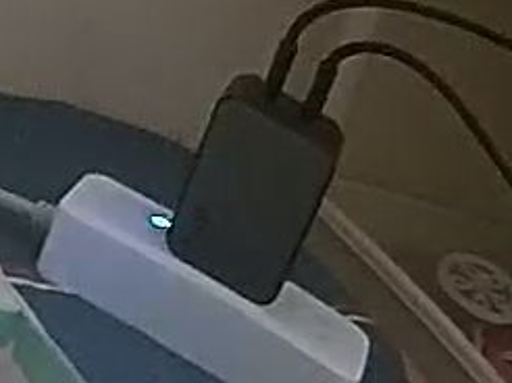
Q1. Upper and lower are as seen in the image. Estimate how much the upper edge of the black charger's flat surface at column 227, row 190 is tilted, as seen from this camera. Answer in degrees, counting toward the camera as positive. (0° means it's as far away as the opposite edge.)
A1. 17

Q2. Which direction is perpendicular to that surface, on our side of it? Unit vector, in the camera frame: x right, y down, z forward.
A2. (-0.18, 0.29, -0.94)

